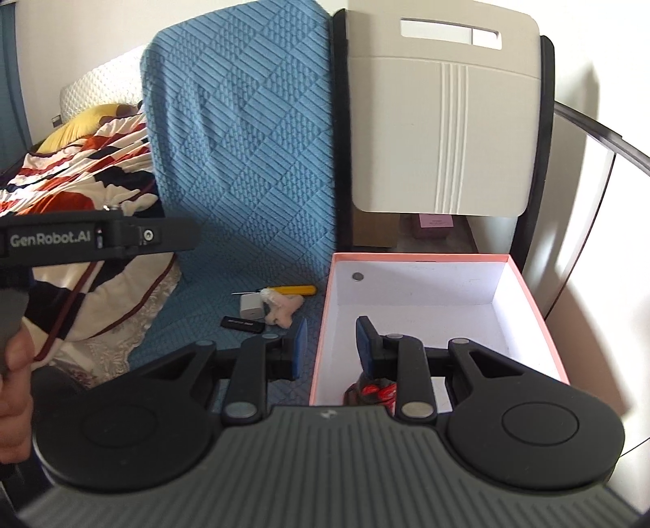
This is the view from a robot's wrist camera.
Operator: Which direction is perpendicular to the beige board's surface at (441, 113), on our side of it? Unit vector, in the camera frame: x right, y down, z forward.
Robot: (-0.12, 0.53, -0.84)
